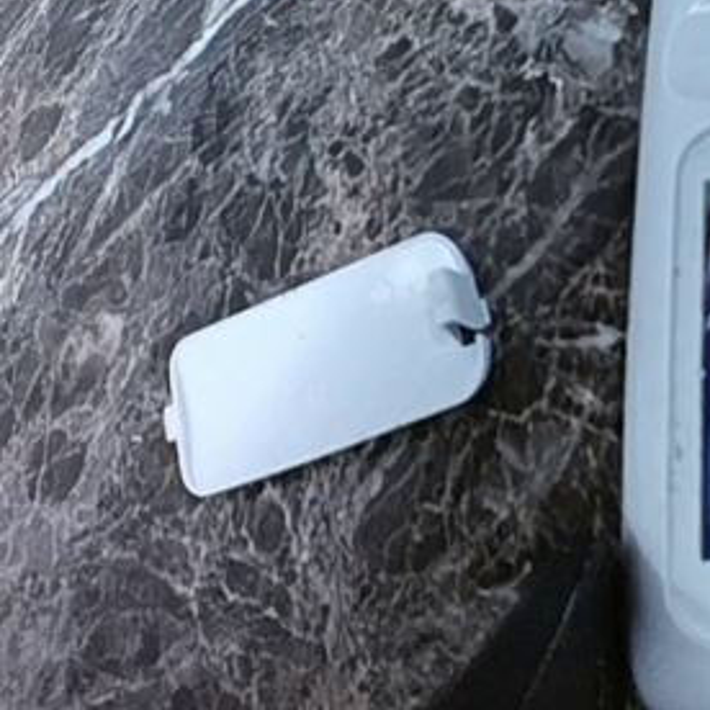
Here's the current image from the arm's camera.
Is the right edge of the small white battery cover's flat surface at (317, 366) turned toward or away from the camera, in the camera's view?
toward
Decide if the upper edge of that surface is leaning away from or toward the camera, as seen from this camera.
away
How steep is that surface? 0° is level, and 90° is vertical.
3°
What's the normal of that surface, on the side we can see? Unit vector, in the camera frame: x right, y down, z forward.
(-0.56, -0.23, -0.80)
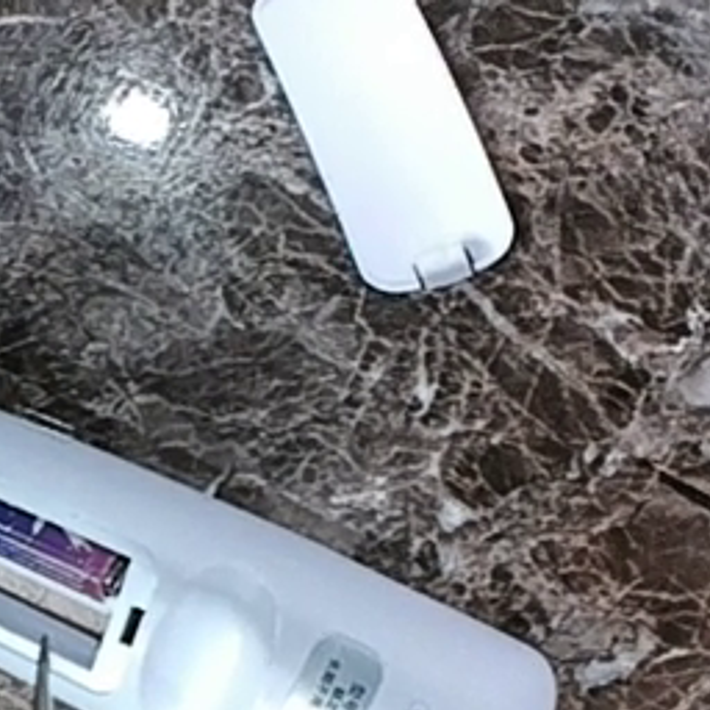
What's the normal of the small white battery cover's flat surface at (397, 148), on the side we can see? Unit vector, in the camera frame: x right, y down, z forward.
(-0.19, -0.09, -0.98)
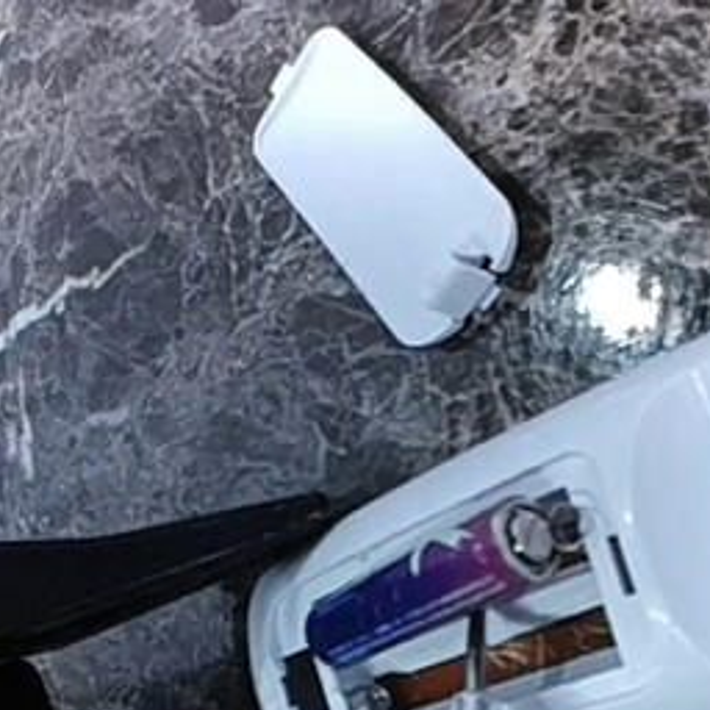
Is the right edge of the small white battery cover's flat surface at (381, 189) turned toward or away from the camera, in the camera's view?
toward
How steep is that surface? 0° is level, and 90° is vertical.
2°
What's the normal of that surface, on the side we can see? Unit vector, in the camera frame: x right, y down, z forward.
(-0.72, -0.06, -0.69)
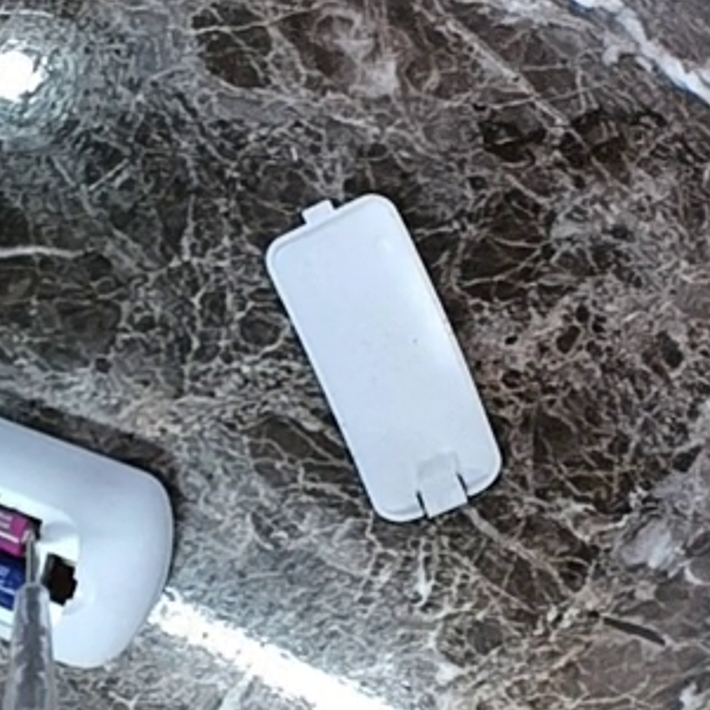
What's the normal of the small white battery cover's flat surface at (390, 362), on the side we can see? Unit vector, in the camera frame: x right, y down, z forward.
(-0.02, 0.08, -1.00)
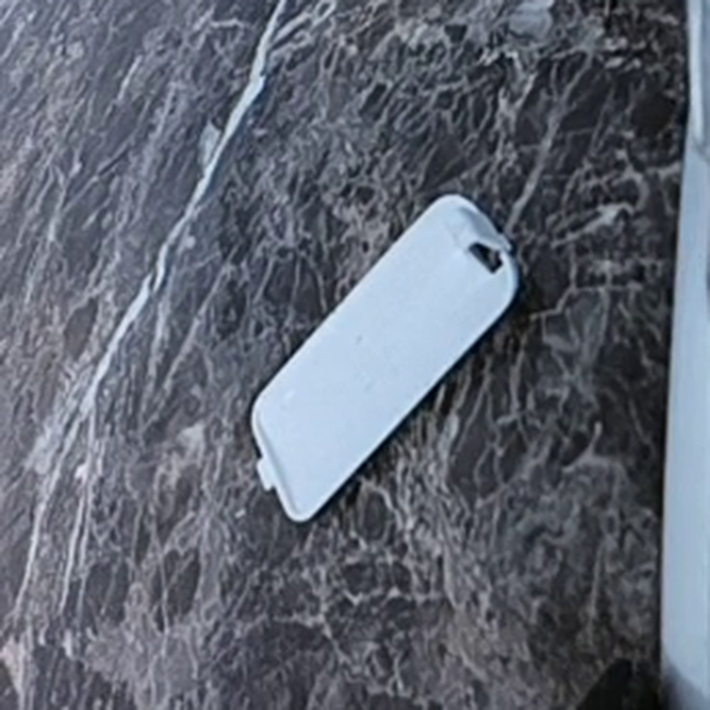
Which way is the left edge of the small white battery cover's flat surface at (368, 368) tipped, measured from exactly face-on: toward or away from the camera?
away
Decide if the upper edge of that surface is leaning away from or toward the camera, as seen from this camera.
away
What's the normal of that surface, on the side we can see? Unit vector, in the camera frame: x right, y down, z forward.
(-0.69, -0.26, -0.68)
